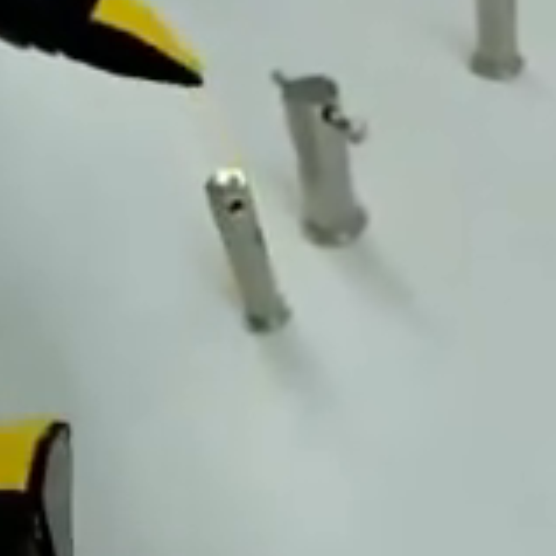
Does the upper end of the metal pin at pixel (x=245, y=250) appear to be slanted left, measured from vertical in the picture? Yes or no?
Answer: yes
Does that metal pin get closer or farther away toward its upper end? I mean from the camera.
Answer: closer
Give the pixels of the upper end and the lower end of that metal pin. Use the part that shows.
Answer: (x=221, y=170) and (x=271, y=330)
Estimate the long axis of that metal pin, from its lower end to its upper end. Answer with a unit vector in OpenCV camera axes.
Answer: [-0.19, -0.67, -0.72]
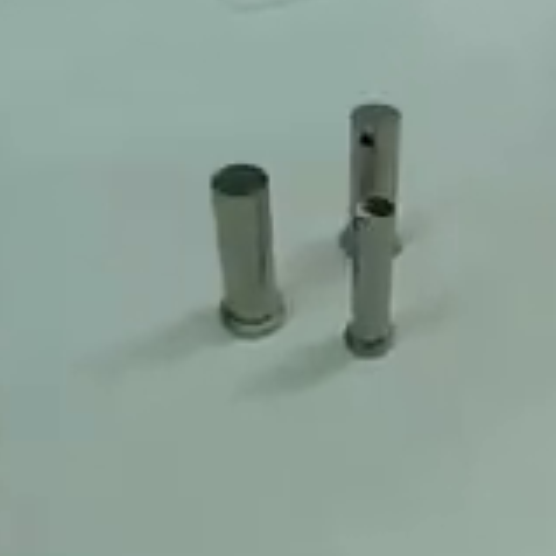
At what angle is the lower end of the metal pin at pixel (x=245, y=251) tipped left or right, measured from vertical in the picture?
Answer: 6 degrees right
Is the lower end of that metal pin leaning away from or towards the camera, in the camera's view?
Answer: away
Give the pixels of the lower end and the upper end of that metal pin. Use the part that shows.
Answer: (x=255, y=337) and (x=237, y=165)
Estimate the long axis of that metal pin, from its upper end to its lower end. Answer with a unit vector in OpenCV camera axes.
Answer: [0.05, 0.72, 0.69]
